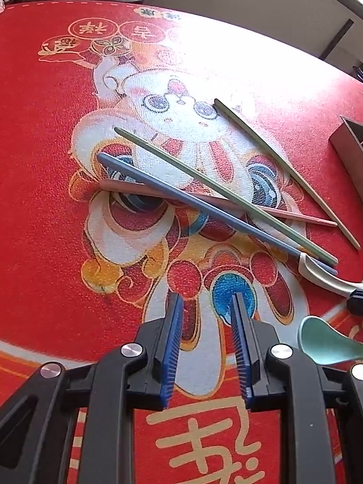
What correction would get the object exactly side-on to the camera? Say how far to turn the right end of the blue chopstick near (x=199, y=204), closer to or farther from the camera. Turn it closer to the camera by 12 degrees
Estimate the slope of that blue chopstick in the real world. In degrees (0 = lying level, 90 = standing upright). 3 degrees
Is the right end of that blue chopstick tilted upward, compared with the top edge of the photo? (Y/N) N
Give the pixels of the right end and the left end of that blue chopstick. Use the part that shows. (x=300, y=255) and (x=96, y=155)
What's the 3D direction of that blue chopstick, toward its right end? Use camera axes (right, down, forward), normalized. [0.90, 0.41, 0.17]
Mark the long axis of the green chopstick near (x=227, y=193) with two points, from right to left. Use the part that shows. (x=336, y=264) and (x=114, y=128)
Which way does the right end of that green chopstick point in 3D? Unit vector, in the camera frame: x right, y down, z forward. [0.86, 0.51, 0.04]
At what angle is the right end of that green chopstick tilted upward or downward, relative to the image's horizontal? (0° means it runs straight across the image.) Downward by 32 degrees
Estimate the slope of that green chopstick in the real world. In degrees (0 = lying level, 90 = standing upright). 1 degree
